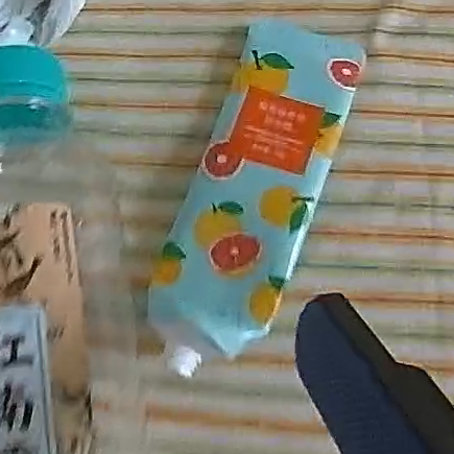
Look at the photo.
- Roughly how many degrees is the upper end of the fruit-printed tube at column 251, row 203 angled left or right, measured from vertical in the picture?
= 21 degrees right
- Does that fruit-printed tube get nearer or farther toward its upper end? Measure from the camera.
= Farther
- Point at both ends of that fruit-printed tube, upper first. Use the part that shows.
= column 311, row 29 and column 178, row 372
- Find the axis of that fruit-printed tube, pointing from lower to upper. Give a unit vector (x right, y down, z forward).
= x=0.36, y=-0.90, z=0.25
